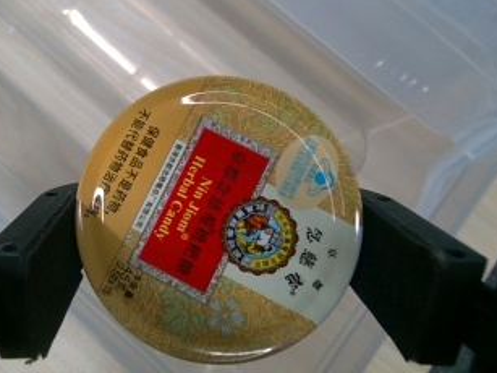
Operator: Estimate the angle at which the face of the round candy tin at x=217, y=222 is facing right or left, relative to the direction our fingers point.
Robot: 3° left
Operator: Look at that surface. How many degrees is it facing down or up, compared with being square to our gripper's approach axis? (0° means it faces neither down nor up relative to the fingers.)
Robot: 24° up
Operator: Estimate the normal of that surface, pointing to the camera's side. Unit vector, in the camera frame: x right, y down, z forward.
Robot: (0.16, -0.09, -0.98)
